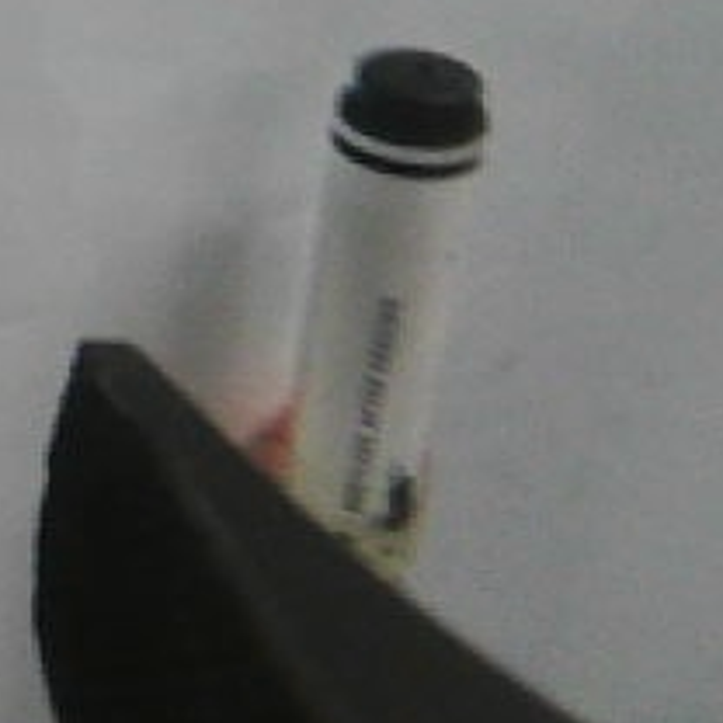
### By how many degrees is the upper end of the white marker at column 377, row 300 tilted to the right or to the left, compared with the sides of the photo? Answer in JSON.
{"direction": "right", "degrees": 7}

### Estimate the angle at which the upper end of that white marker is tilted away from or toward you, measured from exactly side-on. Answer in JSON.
{"direction": "toward", "degrees": 37}

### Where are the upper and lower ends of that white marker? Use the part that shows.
column 407, row 49 and column 346, row 562

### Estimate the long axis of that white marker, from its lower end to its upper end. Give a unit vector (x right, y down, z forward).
x=0.12, y=-0.78, z=-0.62

